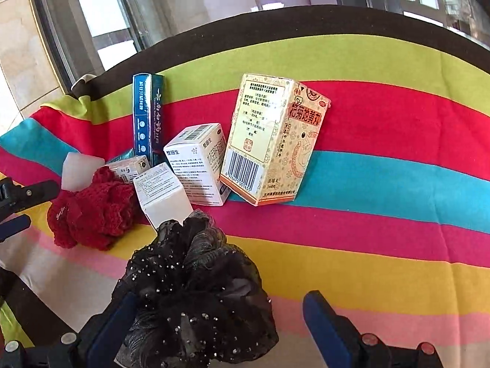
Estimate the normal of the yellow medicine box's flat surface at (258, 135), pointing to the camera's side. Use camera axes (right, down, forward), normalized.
x=-0.67, y=0.03, z=-0.75
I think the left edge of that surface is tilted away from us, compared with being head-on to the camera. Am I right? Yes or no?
Yes
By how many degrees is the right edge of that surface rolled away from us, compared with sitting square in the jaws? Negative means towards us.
-48
